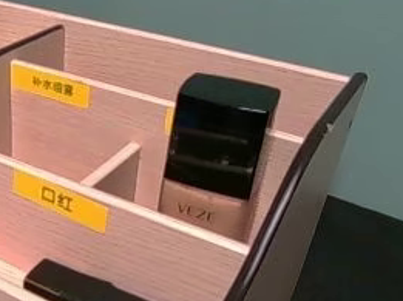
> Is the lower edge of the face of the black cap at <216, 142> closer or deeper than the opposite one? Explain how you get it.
Normal (right, down, forward): (-0.21, 0.43, -0.88)
Result: Deeper.
